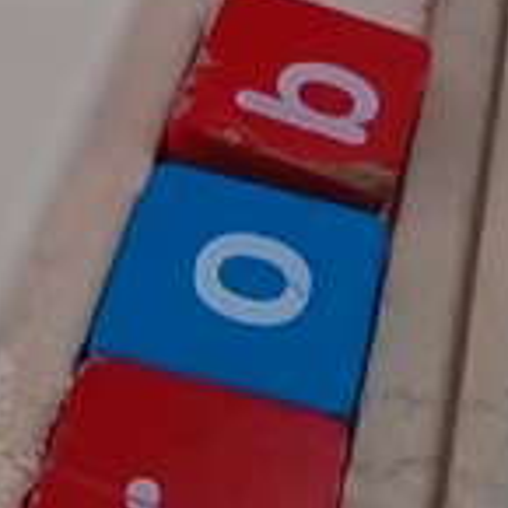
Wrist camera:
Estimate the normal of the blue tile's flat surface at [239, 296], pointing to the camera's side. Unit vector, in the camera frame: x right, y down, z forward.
[0.17, -0.63, -0.76]
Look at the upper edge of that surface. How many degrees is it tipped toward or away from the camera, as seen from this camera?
Away by 38°.
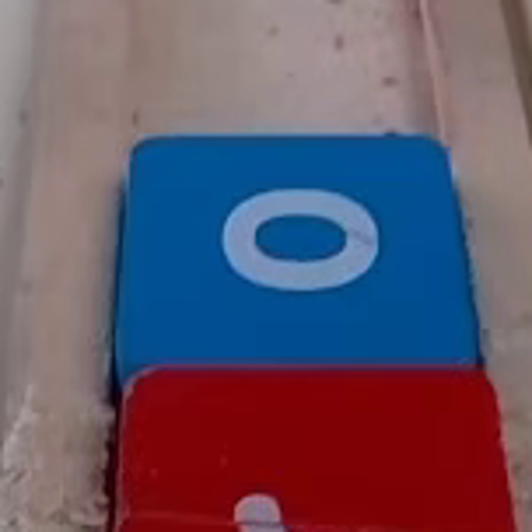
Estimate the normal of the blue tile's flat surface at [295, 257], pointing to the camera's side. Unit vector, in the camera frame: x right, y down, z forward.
[0.03, -0.72, -0.69]
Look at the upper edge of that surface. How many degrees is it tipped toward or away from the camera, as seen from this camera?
Away by 47°.
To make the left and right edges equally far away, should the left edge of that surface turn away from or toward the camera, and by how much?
Turn it away from the camera by 4°.
